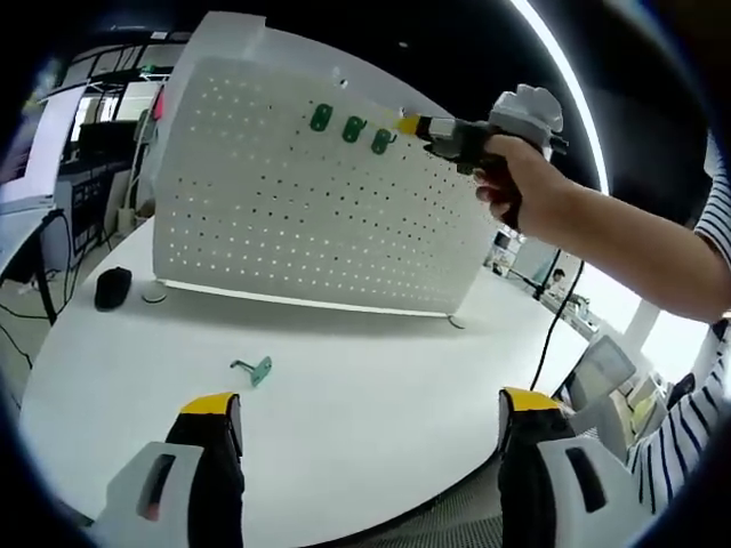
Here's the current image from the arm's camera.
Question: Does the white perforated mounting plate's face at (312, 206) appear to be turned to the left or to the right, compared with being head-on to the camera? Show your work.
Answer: Normal (right, down, forward): (0.38, 0.47, -0.80)
Result: right

